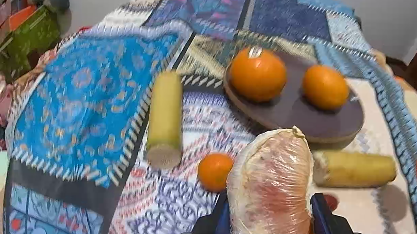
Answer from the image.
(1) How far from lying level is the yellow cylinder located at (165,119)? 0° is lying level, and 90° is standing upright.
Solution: 3°.
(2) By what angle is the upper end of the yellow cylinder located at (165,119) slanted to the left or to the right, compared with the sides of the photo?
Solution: Right by 3°.
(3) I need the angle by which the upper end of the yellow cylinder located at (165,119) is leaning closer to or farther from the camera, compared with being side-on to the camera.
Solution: Farther by 38°.
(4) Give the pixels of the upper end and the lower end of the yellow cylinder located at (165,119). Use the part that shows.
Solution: (169,70) and (164,168)
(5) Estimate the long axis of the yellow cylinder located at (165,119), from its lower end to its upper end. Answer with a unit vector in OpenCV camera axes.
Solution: x=-0.07, y=-0.80, z=0.59
